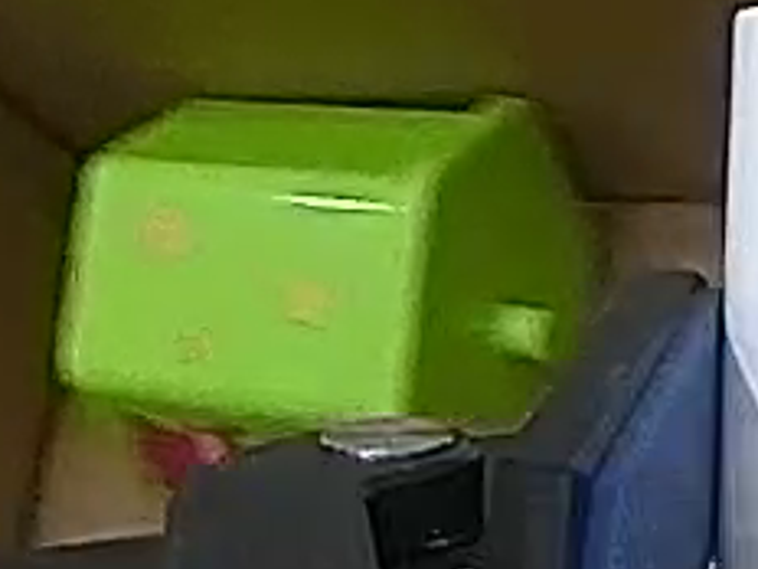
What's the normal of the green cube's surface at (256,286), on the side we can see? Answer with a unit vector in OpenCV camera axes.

(-0.43, -0.20, -0.88)

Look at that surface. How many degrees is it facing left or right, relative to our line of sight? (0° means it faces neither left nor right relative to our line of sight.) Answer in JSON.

{"direction": "left", "degrees": 29}

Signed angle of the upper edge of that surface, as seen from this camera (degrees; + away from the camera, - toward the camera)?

13

